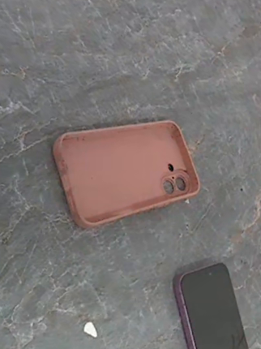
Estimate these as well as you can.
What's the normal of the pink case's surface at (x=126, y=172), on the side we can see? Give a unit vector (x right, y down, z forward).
[0.64, -0.29, -0.71]
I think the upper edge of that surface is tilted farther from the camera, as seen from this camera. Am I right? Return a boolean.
true
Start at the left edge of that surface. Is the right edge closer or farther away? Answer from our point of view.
farther away
